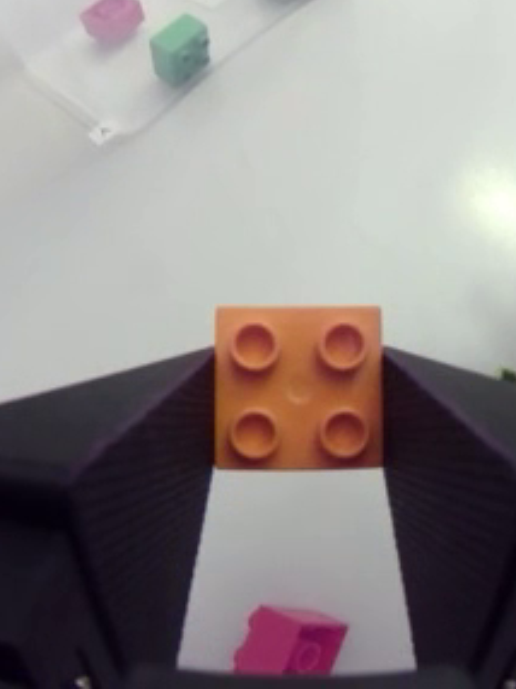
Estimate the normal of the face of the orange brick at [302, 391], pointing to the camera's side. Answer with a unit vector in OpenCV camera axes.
[-0.07, -0.07, -0.99]
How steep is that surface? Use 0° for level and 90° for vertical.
16 degrees
